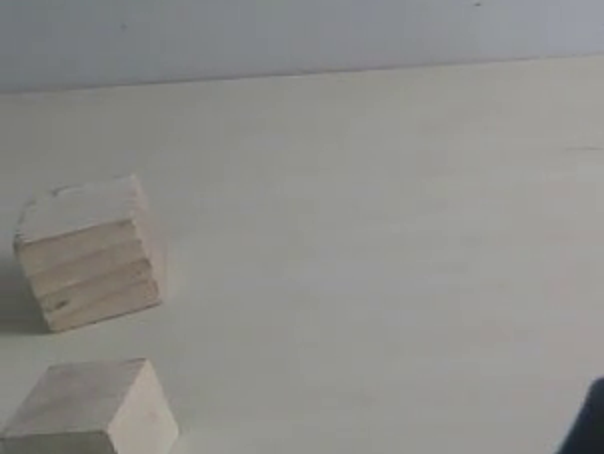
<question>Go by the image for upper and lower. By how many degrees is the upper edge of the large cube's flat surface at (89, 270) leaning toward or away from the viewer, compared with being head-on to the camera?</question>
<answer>Toward the viewer by 31°.</answer>
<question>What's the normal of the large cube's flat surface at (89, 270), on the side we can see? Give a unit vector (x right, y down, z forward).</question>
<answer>[0.09, 0.48, -0.87]</answer>
